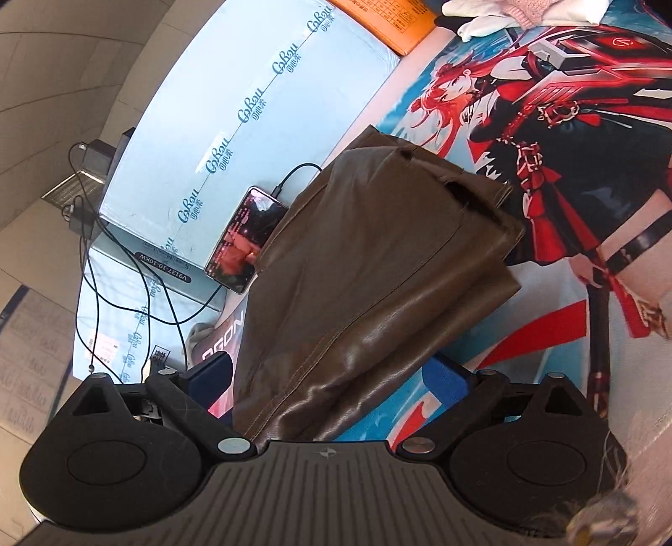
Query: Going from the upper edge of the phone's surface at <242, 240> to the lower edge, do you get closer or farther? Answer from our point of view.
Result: Farther
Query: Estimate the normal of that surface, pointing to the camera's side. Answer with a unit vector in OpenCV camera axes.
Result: x=0.08, y=0.33, z=-0.94
